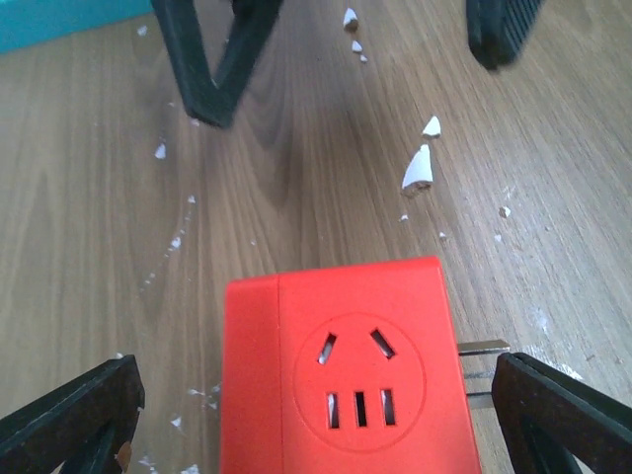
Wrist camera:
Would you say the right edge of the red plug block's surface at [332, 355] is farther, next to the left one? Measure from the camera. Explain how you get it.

Normal (right, down, forward): [-0.19, -0.39, -0.90]
Result: no

